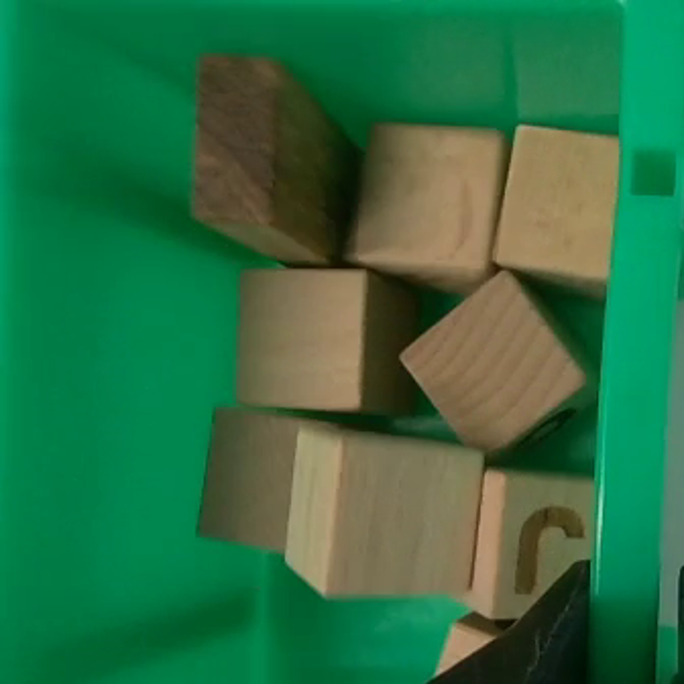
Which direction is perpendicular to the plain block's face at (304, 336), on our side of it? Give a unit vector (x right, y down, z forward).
x=-0.58, y=-0.15, z=-0.80
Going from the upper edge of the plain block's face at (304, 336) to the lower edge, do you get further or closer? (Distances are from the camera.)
closer
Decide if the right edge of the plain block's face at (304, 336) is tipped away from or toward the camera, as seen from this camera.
toward
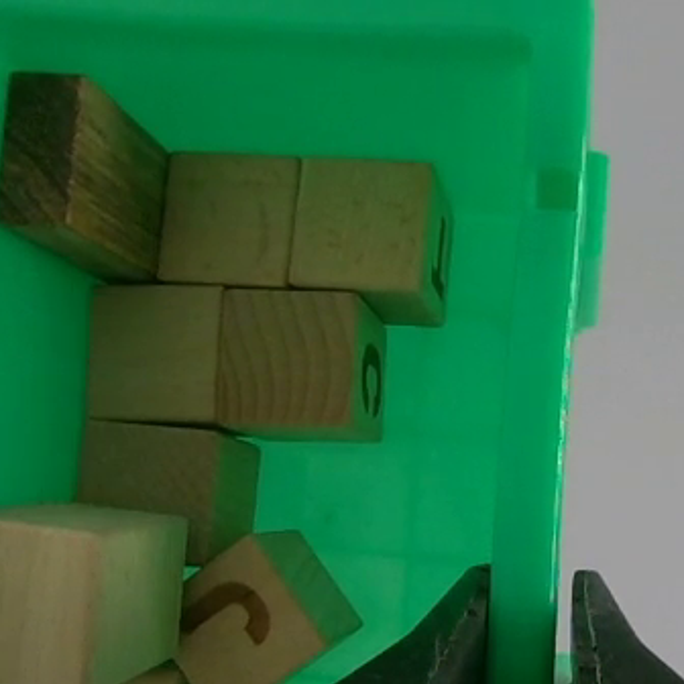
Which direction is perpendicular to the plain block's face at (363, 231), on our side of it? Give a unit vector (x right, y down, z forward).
x=-0.31, y=-0.23, z=-0.92
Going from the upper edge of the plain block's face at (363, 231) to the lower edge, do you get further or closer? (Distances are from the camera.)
closer
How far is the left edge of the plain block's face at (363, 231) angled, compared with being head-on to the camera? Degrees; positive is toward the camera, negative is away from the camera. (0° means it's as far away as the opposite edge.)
-17
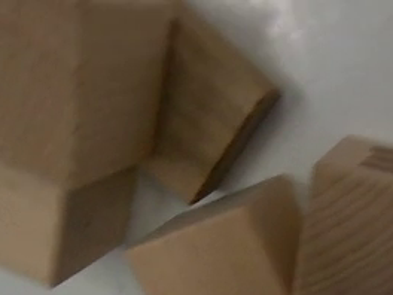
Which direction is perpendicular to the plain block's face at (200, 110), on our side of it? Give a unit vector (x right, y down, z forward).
x=-0.38, y=0.23, z=-0.89
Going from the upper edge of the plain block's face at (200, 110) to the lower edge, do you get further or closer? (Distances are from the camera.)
further
